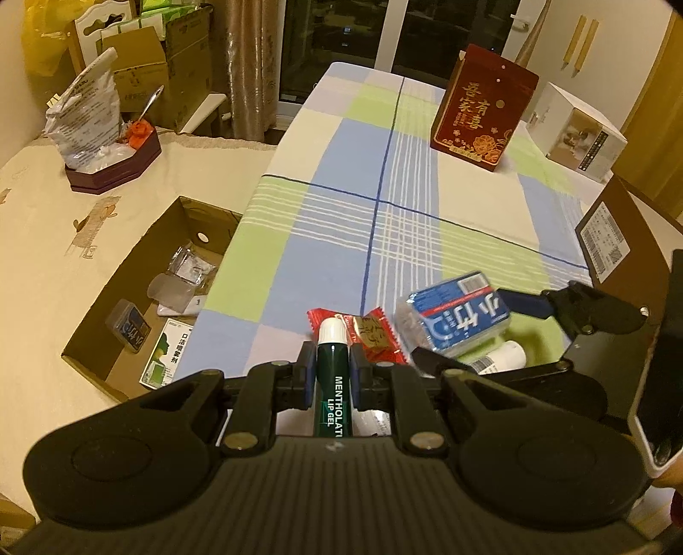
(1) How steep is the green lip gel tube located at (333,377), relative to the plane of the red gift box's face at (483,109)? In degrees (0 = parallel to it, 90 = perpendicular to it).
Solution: 67°
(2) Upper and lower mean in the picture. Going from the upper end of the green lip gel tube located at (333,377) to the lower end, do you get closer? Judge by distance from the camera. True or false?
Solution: true
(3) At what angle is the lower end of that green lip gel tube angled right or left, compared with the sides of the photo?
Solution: right by 1°
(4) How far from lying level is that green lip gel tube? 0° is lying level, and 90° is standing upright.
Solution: 20°
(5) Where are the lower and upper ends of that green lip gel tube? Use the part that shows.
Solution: (334,437) and (332,316)
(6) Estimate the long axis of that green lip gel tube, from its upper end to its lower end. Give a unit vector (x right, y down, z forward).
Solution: (0.03, 0.58, -0.81)
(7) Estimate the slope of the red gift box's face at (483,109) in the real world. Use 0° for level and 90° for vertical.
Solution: 89°
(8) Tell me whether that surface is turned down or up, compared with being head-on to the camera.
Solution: down
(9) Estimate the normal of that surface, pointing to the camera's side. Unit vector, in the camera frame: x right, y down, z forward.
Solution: (-0.26, 0.76, -0.60)
